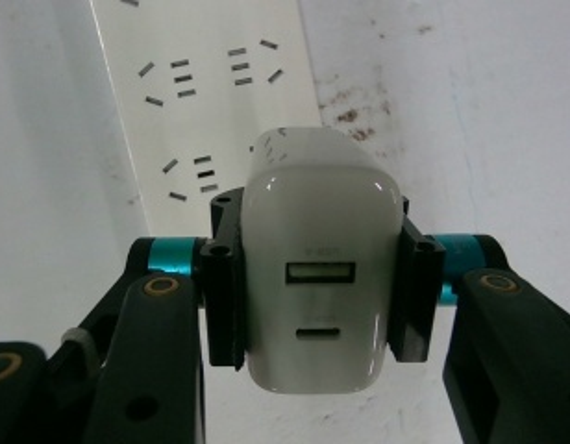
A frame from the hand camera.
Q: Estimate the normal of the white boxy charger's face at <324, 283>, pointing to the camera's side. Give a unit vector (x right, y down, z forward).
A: x=0.06, y=0.31, z=-0.95
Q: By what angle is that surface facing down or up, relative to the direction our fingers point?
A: 0°
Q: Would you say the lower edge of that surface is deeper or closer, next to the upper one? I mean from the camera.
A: Deeper
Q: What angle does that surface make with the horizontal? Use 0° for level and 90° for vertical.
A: 12°
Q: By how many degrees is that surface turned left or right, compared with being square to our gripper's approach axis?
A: 1° right
